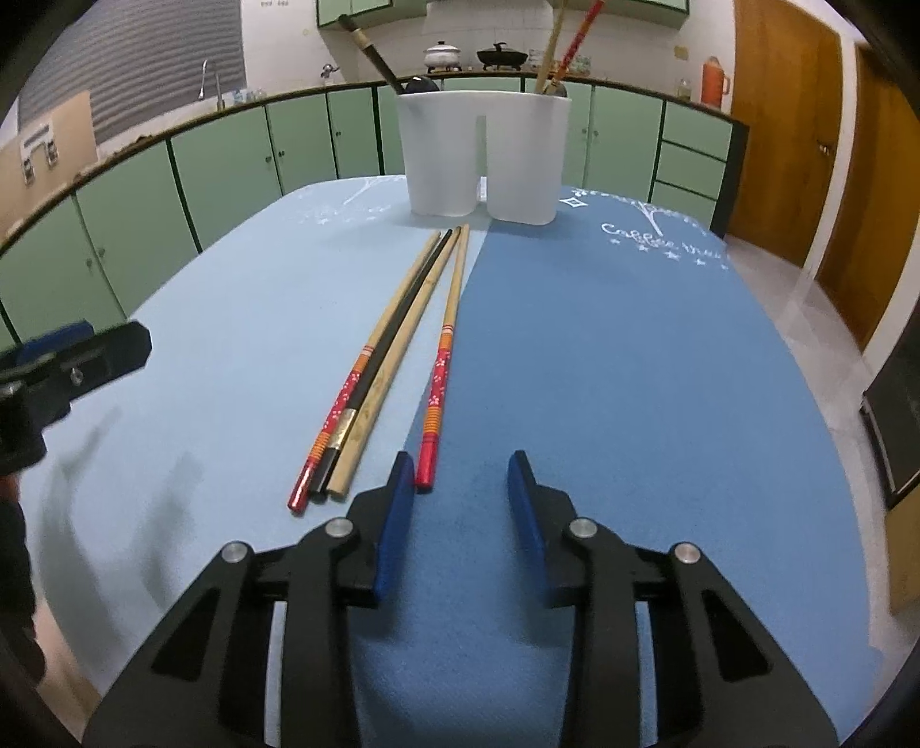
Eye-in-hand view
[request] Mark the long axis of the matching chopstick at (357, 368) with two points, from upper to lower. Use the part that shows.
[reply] (438, 232) and (290, 510)
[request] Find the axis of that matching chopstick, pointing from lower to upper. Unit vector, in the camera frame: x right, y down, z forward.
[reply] [0.18, -0.70, 0.69]
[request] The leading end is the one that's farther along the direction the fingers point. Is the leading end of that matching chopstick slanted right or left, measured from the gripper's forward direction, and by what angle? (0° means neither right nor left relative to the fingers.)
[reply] 12 degrees right.
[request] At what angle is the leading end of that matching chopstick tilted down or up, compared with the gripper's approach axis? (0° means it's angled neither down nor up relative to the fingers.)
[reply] 31 degrees up.
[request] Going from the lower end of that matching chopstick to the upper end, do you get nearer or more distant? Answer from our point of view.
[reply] More distant.
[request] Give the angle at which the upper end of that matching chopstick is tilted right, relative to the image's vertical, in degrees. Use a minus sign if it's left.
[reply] 28
